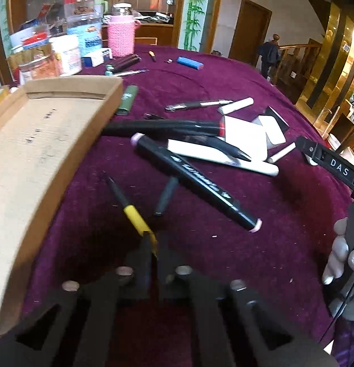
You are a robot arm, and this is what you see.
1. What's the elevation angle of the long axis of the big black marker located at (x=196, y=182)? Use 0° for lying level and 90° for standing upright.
6°
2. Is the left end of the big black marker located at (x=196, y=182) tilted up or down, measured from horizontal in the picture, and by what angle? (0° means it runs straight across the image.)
36° up
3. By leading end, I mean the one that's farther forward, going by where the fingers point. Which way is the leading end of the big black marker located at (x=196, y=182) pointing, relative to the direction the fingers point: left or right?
left
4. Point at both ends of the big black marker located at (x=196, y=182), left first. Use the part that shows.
(x=131, y=137) and (x=258, y=230)
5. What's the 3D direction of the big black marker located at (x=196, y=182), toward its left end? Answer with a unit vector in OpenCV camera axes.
x=-0.81, y=-0.58, z=0.10
